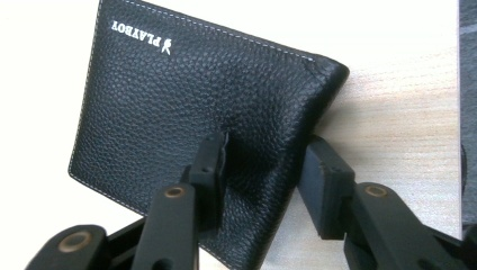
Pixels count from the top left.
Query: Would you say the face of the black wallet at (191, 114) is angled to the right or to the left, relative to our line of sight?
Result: to the left
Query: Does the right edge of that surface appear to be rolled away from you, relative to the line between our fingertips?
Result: no
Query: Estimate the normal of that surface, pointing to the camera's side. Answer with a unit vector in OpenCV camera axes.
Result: [-0.28, 0.13, -0.95]
